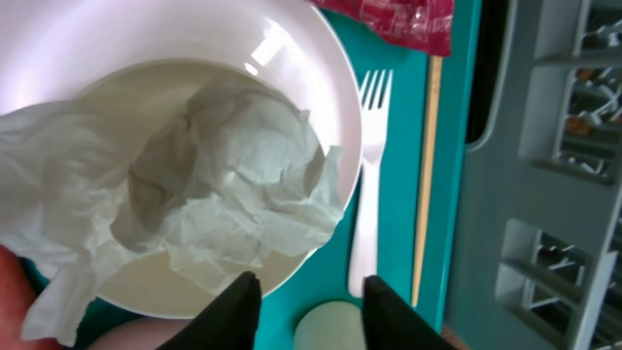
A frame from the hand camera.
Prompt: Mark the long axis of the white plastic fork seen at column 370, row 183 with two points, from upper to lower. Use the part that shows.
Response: column 379, row 70 and column 360, row 297

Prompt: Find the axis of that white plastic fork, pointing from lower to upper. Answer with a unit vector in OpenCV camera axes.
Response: x=0.02, y=-0.95, z=-0.30

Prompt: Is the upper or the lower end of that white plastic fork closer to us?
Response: upper

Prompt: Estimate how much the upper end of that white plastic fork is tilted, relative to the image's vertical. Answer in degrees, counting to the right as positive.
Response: 5

